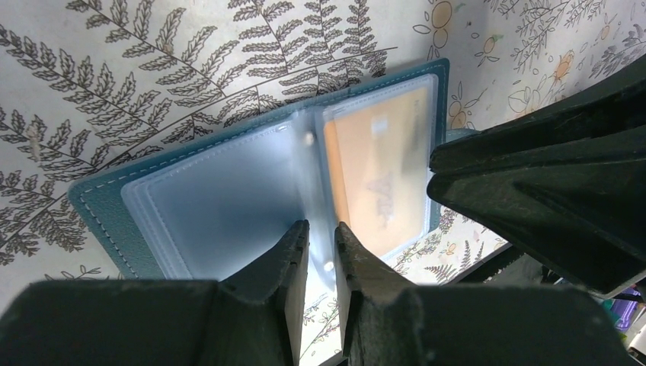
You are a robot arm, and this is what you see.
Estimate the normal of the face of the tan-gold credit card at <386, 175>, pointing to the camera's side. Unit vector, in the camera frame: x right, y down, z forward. (0.54, 0.37, -0.76)
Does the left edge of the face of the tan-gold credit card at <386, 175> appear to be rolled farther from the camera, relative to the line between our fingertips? Nope
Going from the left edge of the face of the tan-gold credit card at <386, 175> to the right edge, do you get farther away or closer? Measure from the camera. Farther away
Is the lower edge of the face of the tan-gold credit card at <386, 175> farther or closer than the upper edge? Farther
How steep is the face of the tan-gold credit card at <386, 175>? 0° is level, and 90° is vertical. 3 deg
